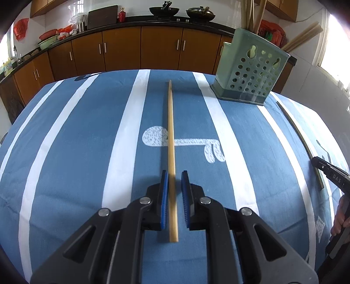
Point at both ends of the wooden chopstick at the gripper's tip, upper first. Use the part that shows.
(170, 80) and (173, 242)

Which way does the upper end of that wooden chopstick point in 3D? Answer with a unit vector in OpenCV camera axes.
x=-0.03, y=-0.77, z=0.63

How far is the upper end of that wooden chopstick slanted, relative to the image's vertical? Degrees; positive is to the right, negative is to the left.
-1

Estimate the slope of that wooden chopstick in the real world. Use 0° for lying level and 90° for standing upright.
1 degree.

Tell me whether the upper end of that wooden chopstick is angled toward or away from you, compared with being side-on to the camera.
Away from me.

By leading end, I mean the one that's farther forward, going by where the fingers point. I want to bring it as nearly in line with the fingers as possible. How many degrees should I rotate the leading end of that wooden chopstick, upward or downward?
Turn it 35 degrees downward.

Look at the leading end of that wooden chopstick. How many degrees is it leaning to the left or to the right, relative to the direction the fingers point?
2 degrees to the left.

